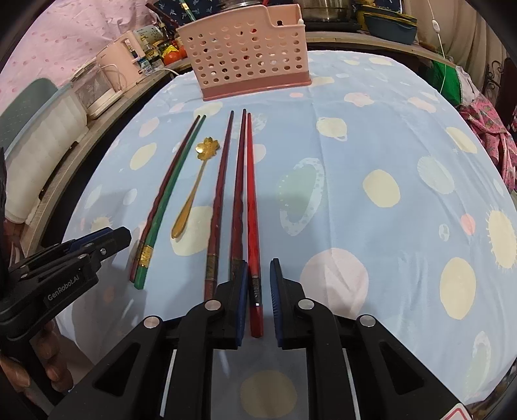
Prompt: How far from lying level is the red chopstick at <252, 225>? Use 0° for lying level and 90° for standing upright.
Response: 1 deg

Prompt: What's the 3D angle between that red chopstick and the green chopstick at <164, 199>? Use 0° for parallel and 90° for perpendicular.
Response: 8 deg

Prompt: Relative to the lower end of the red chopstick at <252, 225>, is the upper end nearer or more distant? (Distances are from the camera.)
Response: more distant

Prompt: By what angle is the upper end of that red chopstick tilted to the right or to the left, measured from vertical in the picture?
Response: to the left by 2 deg

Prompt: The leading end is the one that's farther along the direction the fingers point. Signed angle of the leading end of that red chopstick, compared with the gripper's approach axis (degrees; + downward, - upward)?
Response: -43

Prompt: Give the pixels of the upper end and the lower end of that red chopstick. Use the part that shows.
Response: <249, 113> and <257, 337>

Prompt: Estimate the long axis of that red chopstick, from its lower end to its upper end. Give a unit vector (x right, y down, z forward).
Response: x=-0.05, y=-0.83, z=0.56

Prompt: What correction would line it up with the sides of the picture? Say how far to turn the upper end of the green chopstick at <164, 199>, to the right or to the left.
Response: turn it to the left by 21 deg

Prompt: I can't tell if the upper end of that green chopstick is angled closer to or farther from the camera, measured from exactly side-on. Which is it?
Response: farther from the camera

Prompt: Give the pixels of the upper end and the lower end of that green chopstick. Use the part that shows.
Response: <205, 115> and <137, 289>

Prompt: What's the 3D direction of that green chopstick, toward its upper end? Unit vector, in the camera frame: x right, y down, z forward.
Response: x=0.09, y=-0.84, z=0.53

